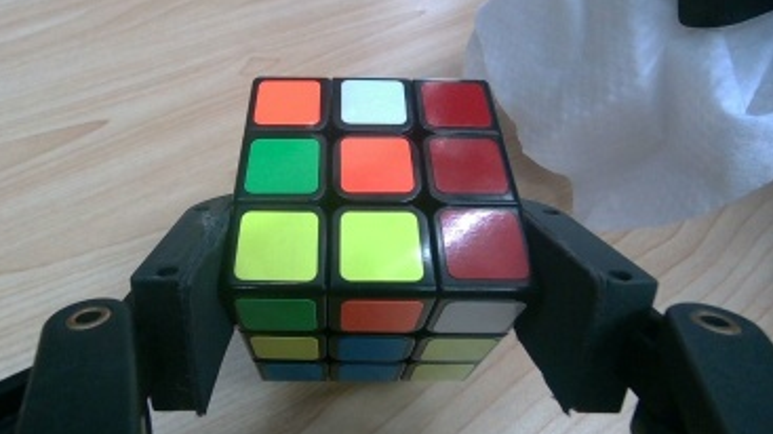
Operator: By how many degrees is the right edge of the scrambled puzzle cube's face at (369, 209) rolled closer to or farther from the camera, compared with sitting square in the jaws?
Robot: 1 degree farther from the camera
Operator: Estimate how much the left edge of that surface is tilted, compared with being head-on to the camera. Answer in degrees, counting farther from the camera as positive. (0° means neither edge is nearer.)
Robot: -6
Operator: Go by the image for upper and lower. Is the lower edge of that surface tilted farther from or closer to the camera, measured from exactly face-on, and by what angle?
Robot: 33 degrees closer to the camera
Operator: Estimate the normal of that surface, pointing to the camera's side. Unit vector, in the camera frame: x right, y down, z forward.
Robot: x=0.12, y=-0.53, z=-0.84
